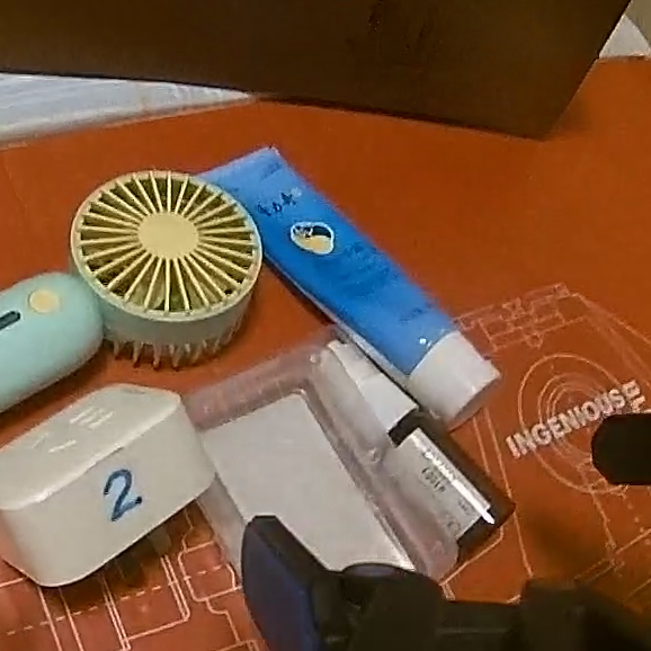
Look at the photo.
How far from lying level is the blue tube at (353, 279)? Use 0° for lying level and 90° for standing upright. 13 degrees
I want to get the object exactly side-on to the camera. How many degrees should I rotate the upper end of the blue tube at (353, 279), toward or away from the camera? turn it 31 degrees toward the camera
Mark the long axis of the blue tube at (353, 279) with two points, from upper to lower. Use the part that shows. (225, 153) and (475, 409)
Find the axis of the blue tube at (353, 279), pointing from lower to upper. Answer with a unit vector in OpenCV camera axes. [-0.59, -0.65, 0.49]
